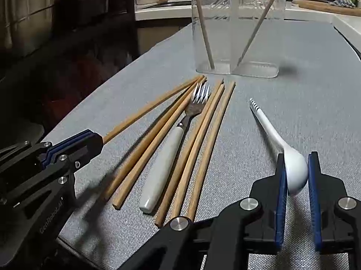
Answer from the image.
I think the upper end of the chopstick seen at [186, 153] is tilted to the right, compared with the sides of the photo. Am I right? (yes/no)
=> yes
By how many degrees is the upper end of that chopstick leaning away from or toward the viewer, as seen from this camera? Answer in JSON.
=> {"direction": "away", "degrees": 48}
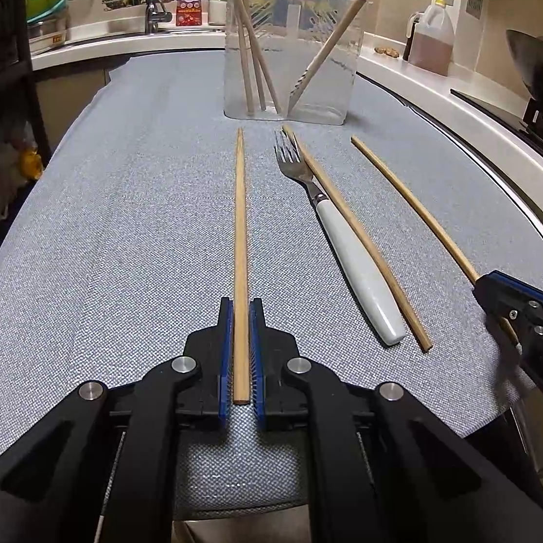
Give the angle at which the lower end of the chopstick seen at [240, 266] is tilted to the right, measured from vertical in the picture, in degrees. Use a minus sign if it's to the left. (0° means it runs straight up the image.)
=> 0
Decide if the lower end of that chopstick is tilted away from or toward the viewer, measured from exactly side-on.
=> toward
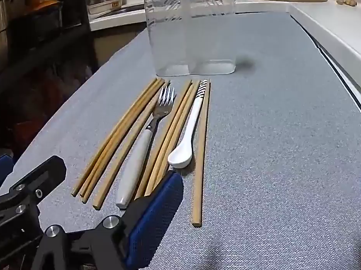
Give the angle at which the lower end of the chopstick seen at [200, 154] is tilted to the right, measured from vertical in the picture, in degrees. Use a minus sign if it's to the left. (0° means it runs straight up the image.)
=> -5
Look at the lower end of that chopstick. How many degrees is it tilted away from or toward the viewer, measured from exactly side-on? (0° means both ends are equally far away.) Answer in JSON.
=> {"direction": "toward", "degrees": 52}
